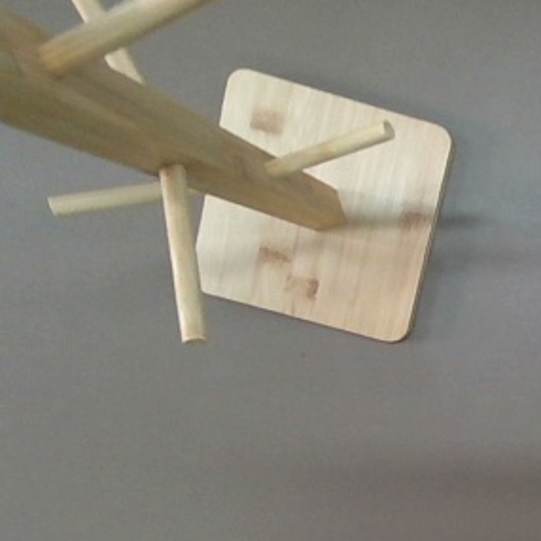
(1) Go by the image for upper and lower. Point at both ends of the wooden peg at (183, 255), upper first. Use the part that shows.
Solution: (170, 165) and (196, 341)
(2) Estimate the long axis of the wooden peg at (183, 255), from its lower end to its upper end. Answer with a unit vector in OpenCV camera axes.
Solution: (-0.10, -0.89, 0.45)
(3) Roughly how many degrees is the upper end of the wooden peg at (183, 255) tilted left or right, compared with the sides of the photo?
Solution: 8 degrees left
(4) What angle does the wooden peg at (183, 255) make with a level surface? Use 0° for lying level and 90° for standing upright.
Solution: 19 degrees
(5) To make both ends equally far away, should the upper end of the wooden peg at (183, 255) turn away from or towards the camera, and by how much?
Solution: turn it 28 degrees towards the camera
